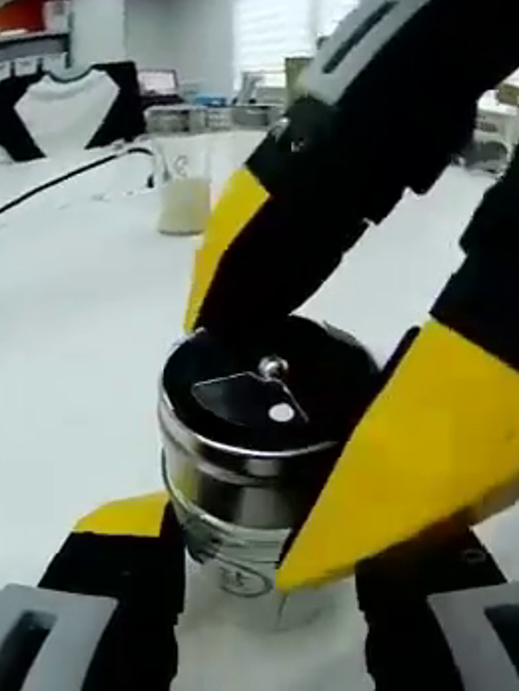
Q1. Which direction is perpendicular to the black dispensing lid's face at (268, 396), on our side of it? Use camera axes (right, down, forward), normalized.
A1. x=0.01, y=-0.79, z=-0.61

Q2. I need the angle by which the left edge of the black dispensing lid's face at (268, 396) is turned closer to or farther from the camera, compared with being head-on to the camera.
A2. 2° closer to the camera

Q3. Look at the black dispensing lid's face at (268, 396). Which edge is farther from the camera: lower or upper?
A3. the upper edge

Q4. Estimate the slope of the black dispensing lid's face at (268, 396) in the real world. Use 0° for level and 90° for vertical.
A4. 3°

